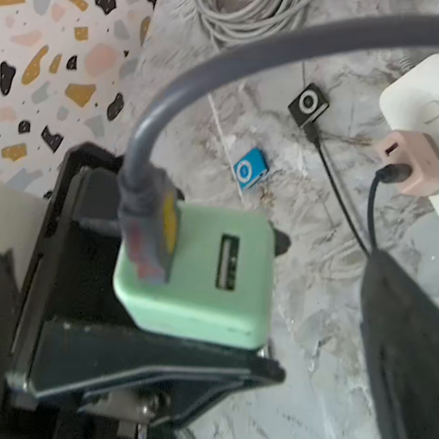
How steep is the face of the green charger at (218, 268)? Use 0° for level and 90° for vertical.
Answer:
54°
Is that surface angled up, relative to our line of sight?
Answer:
yes
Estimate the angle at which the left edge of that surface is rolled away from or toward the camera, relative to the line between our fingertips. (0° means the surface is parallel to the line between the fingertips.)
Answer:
4° toward
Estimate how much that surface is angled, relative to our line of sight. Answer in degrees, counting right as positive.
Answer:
8
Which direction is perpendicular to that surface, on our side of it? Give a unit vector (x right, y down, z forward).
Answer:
[0.13, -0.27, -0.95]
